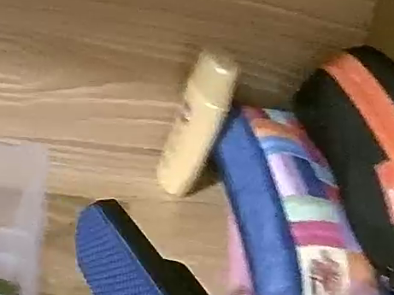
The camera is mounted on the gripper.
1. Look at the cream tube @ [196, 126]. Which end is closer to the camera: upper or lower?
Upper.
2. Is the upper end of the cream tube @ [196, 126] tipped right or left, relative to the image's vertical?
Right.
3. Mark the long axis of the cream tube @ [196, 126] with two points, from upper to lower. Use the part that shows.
[218, 54] and [170, 197]
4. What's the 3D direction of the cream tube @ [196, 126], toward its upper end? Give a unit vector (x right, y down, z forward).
[0.30, -0.80, -0.52]
